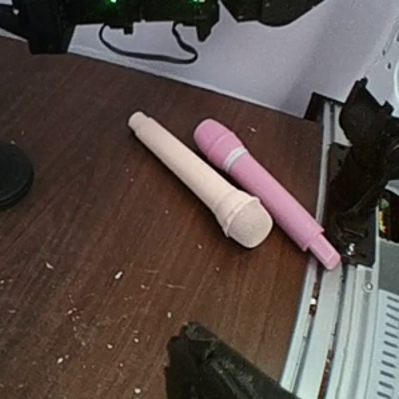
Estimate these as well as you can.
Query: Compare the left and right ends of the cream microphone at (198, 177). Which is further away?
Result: Left.
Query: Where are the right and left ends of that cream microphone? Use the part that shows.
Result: (266, 238) and (130, 118)
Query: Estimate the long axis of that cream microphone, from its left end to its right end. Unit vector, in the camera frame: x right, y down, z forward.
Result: (0.63, 0.58, -0.52)
